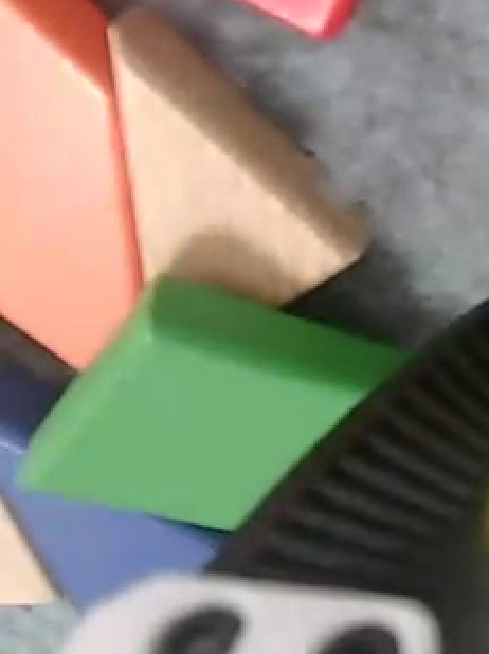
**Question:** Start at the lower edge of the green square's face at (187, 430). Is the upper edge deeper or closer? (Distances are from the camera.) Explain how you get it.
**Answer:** Normal (right, down, forward): (-0.18, 0.74, -0.65)
Result: closer

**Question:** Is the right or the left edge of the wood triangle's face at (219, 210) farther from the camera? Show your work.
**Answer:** Normal (right, down, forward): (-0.38, 0.67, -0.64)
Result: left

